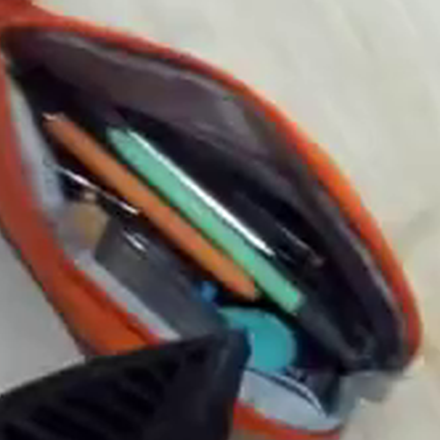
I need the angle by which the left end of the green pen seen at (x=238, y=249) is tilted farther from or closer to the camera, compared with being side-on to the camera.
farther by 9°

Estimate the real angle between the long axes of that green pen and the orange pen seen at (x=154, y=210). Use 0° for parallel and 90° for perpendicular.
5°

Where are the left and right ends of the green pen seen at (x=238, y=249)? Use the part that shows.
(x=112, y=128) and (x=358, y=362)

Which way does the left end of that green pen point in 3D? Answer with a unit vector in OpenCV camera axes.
x=-0.70, y=-0.69, z=0.19

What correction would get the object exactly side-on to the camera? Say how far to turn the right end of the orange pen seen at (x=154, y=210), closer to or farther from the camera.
turn it farther from the camera by 9°

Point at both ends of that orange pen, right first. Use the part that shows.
(x=255, y=298) and (x=46, y=115)

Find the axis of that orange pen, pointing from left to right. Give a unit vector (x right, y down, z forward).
x=0.74, y=0.67, z=-0.10

